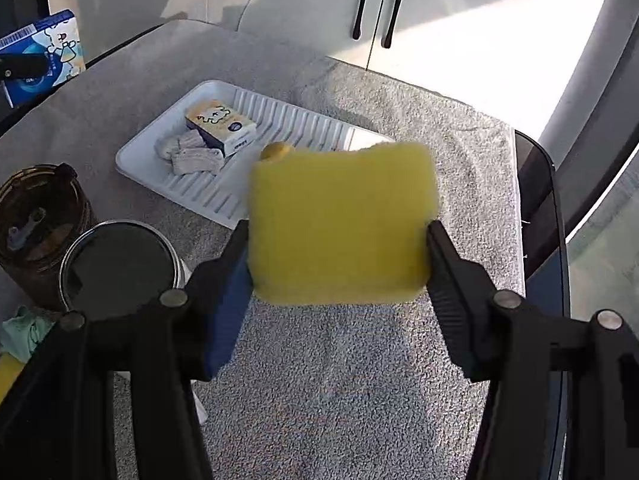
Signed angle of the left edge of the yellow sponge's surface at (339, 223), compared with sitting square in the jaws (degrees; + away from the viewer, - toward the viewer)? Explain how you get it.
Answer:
Normal (right, down, forward): [-0.01, -0.24, -0.97]
Line between the fingertips: [1.00, 0.01, -0.05]
Result: -2
